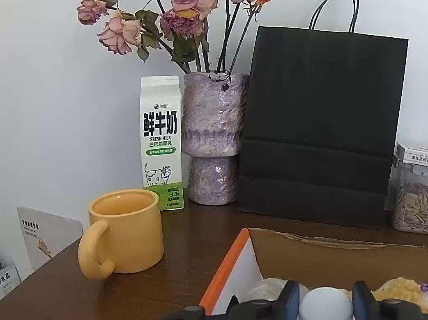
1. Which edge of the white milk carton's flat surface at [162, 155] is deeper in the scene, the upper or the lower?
Lower
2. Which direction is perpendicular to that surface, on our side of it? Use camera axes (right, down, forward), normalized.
x=0.25, y=0.19, z=-0.95
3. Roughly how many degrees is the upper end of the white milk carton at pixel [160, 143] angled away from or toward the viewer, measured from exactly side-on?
Toward by 7°
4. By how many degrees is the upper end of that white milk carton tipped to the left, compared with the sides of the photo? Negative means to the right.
2
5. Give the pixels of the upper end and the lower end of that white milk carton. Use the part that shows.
[161, 75] and [165, 210]
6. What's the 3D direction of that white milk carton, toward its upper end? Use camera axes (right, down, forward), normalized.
x=-0.03, y=-0.98, z=-0.18
